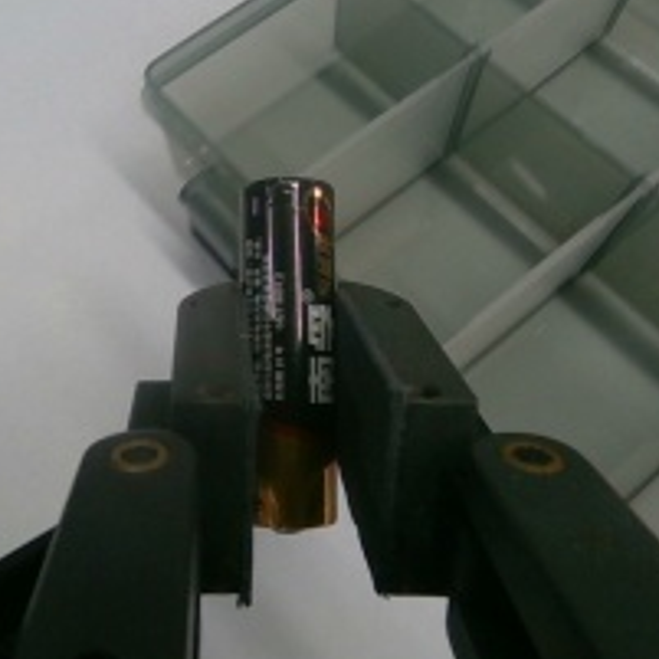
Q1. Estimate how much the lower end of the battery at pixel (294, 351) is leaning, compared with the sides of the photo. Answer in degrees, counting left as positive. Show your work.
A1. Ends: lower (298, 529); upper (290, 177)
Result: -1

